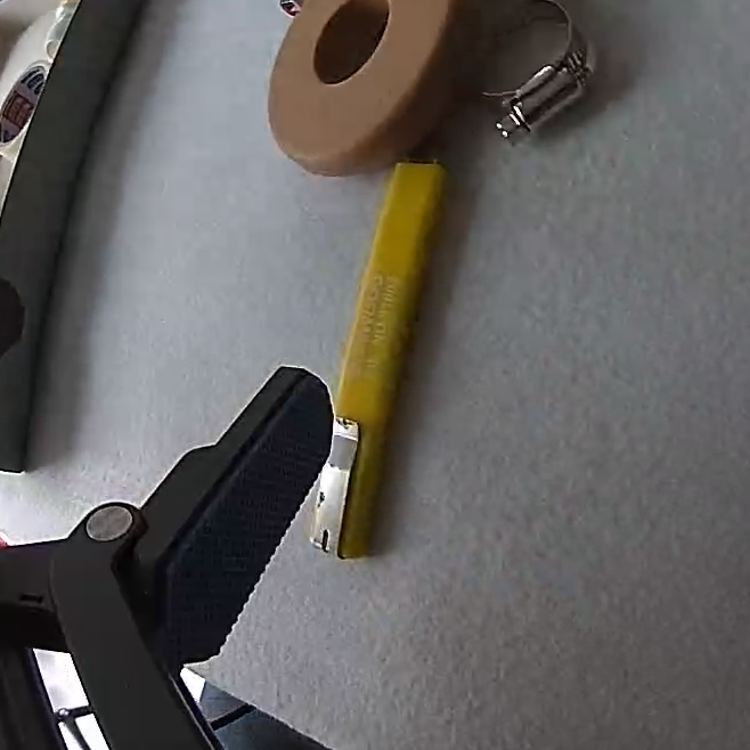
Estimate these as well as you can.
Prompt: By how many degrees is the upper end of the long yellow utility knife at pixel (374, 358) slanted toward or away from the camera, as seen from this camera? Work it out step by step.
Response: Ends: upper (424, 161); lower (337, 557)
Axis, lower to upper (right, down, forward): x=0.23, y=-0.97, z=0.04
Result: Away from the camera by 4°

